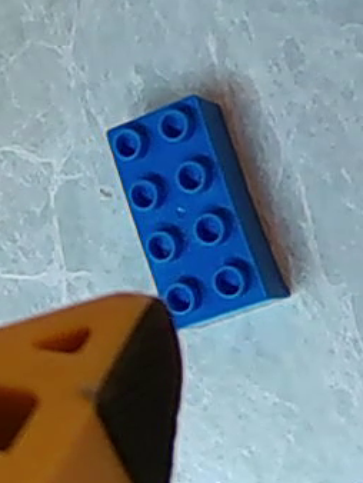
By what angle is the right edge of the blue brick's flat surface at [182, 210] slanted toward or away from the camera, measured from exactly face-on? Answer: 26° toward
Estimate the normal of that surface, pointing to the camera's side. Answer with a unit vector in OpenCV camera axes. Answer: x=-0.43, y=-0.03, z=-0.90
